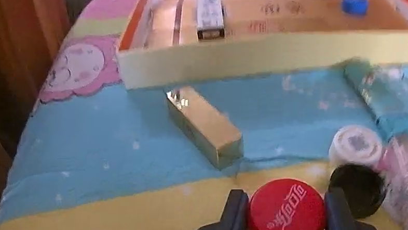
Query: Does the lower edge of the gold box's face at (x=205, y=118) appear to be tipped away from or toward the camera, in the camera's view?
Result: Toward
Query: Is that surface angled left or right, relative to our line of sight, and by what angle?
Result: 11° left
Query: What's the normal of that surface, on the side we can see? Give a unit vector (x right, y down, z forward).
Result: (-0.14, -0.72, -0.67)
